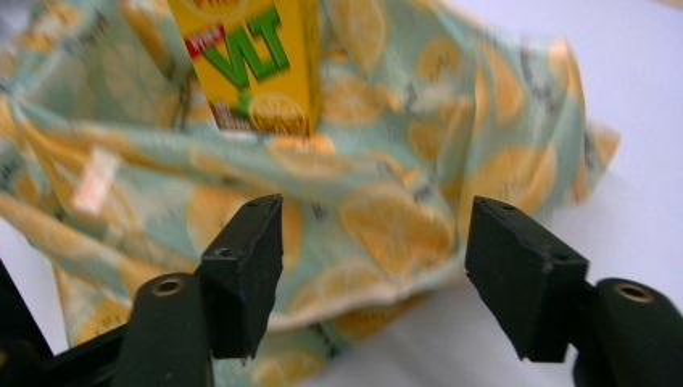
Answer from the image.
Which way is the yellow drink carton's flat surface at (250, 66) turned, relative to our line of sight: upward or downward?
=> downward
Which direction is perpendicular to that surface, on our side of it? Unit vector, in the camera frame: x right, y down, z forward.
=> (-0.02, 0.79, -0.61)
